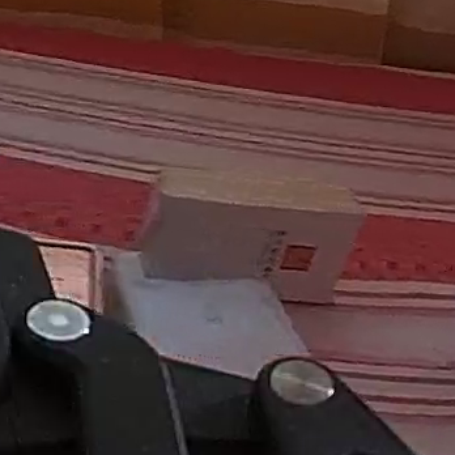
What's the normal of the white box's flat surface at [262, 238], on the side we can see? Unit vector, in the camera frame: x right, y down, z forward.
[0.15, 0.47, -0.87]
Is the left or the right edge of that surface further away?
Right
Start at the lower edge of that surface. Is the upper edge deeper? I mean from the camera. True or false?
False
